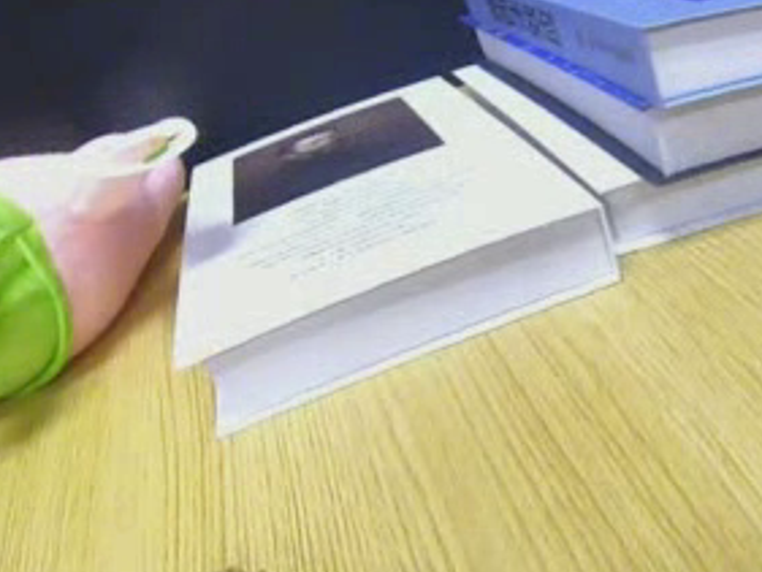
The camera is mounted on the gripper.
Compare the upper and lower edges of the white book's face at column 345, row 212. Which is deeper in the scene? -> The upper edge
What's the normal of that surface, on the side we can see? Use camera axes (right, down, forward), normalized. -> [-0.35, -0.82, -0.46]
